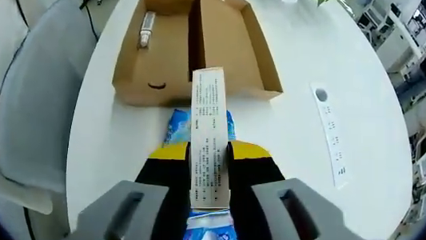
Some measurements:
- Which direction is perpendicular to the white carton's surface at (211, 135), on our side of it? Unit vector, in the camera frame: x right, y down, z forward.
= [-0.06, -0.33, -0.94]
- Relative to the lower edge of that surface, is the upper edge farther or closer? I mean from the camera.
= Farther
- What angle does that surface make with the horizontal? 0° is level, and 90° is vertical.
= 10 deg
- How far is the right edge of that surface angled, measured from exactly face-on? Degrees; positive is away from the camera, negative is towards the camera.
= -4
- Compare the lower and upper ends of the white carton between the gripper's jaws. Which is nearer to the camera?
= The lower end
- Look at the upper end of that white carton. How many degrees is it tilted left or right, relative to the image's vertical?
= 1 deg left
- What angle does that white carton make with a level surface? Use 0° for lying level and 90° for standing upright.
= 1 deg
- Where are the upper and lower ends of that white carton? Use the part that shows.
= (208, 67) and (209, 209)
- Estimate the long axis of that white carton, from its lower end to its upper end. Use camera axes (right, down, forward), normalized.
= [-0.02, -0.94, 0.33]
